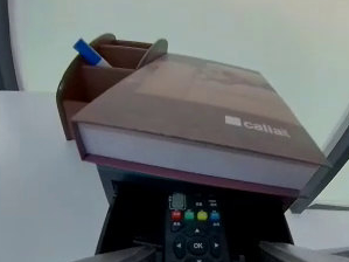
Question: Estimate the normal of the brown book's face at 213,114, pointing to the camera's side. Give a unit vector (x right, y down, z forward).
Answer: [0.08, -0.83, -0.55]

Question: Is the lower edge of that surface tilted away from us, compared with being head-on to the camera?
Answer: No

